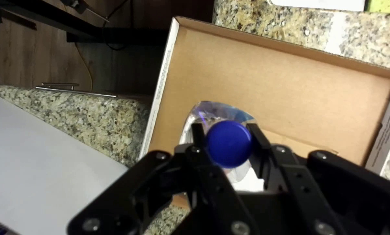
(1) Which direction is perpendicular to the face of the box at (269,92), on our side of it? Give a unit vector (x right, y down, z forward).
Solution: x=-0.07, y=0.13, z=-0.99
